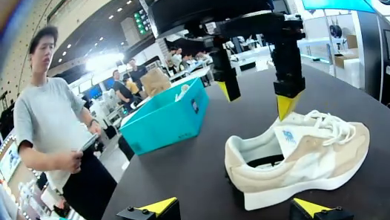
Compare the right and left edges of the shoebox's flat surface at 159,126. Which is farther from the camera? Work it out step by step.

Normal (right, down, forward): (-0.15, 0.42, -0.90)
Result: the left edge

